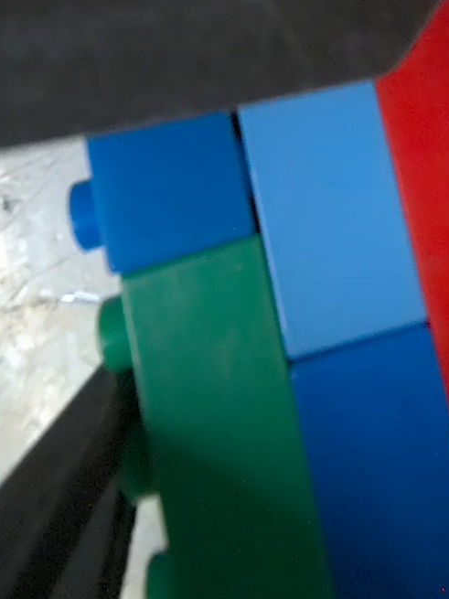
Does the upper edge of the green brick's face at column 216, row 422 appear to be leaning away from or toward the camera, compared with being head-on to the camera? Toward.
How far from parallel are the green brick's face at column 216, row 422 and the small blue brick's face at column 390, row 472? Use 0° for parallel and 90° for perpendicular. 2°.
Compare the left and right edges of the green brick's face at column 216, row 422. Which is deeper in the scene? Left.
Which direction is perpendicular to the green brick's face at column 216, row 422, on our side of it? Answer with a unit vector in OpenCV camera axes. x=-0.19, y=0.21, z=-0.96
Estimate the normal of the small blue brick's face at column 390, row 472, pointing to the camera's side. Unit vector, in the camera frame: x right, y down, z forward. x=-0.16, y=0.23, z=-0.96
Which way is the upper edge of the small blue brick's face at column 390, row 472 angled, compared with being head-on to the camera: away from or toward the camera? Toward.
